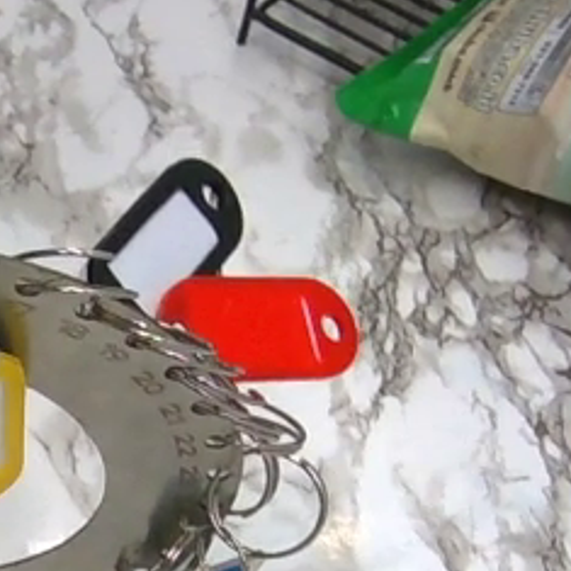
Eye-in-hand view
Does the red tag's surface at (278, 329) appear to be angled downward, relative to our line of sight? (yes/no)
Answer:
no
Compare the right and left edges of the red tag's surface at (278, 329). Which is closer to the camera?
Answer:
the left edge
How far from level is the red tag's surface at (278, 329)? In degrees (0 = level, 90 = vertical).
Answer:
30 degrees
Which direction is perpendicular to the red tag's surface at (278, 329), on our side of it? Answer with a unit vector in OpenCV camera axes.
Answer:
x=0.66, y=-0.43, z=-0.62
